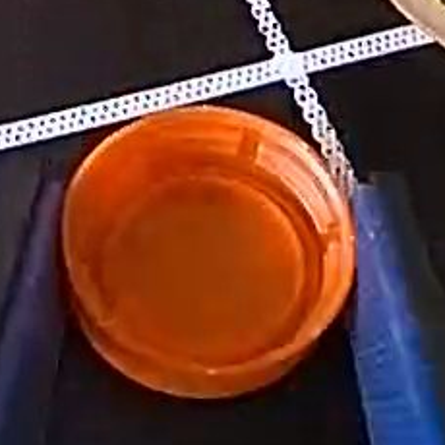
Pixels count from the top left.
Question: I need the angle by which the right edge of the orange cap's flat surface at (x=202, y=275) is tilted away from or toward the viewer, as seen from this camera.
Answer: 5 deg away

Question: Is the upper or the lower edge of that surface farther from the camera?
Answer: Upper

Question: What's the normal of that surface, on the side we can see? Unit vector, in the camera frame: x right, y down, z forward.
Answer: (0.11, -0.26, -0.96)

